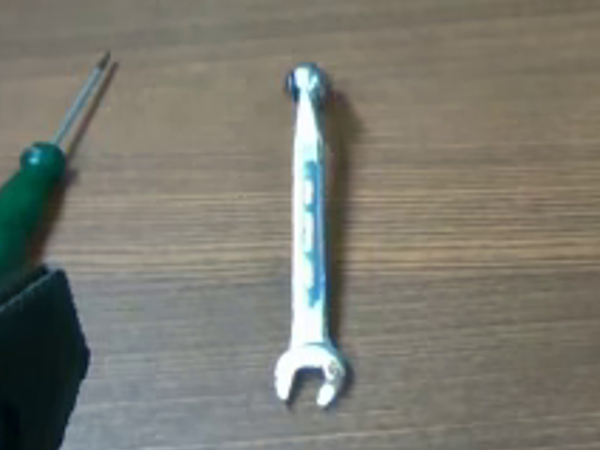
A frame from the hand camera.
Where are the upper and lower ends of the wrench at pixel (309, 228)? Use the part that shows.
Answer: (310, 63) and (310, 408)
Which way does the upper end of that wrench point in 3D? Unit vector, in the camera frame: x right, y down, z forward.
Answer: x=-0.01, y=-0.84, z=0.54
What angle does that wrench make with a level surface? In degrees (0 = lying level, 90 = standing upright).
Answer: 10°.
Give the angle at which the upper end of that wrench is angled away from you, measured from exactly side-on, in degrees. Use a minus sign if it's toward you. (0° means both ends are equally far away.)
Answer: 33
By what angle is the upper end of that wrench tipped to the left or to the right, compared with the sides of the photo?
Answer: 0°.
